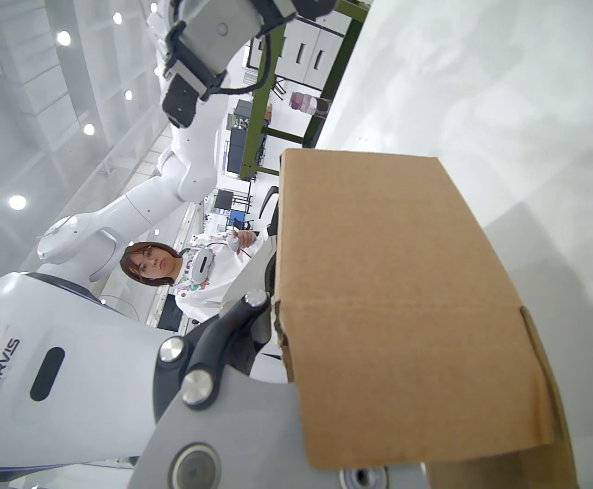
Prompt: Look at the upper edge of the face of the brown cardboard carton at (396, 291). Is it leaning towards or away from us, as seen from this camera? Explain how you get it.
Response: Normal (right, down, forward): (0.06, -0.56, -0.83)
Result: Away

